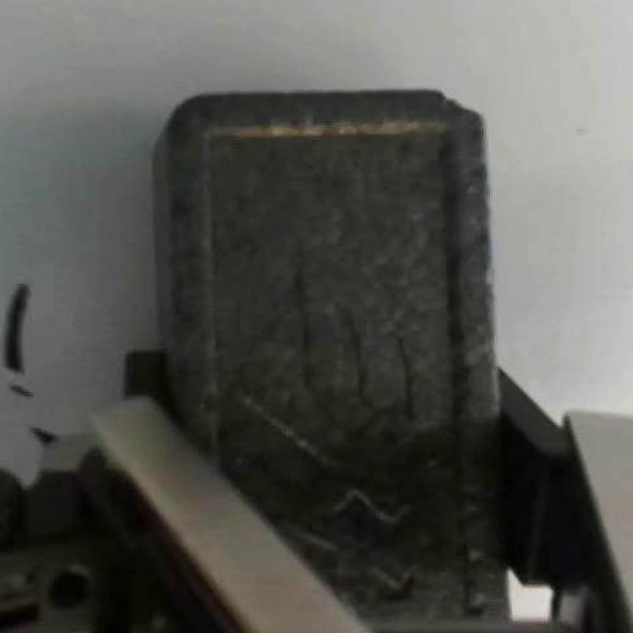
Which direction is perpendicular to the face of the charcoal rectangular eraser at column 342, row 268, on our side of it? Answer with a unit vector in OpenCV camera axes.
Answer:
(0.23, -0.03, -0.97)
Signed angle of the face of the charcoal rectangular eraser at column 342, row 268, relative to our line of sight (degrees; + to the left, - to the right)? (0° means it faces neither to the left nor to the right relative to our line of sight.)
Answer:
-15
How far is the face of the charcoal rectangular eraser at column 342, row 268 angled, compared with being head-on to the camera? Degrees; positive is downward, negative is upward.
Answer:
-5
